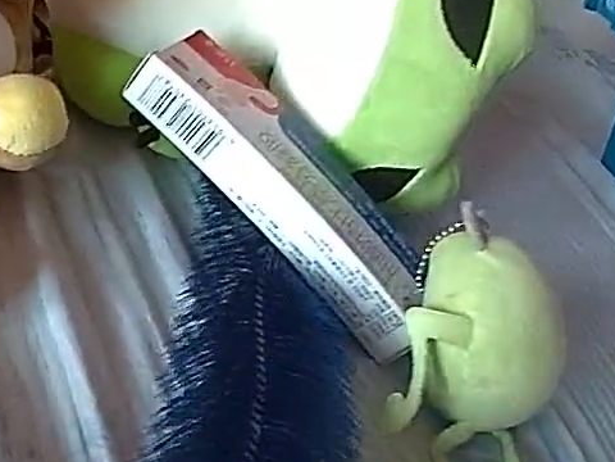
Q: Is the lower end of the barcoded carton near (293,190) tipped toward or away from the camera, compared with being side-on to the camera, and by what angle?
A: 0 degrees
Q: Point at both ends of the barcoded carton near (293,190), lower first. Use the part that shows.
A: (417,343) and (155,50)
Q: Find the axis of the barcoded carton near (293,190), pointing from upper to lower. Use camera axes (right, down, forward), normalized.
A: (0.66, 0.75, 0.05)
